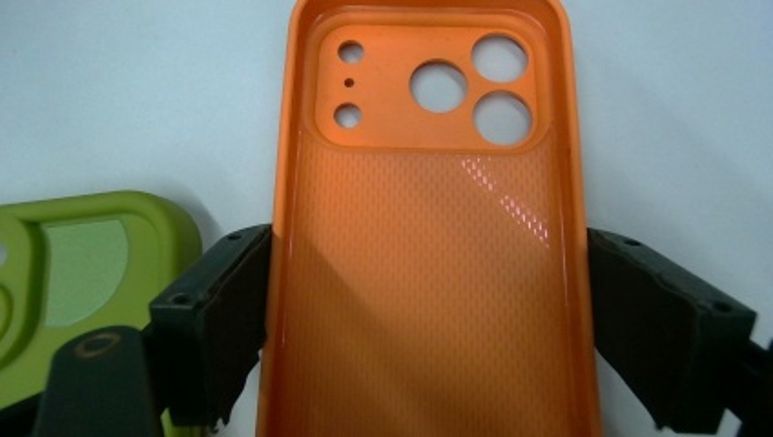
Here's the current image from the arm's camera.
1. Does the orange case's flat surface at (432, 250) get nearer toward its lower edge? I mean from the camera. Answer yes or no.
Yes.
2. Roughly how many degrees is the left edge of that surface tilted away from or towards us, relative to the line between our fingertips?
2° away from us.
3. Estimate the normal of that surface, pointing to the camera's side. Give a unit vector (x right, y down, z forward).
[-0.02, -0.22, -0.98]
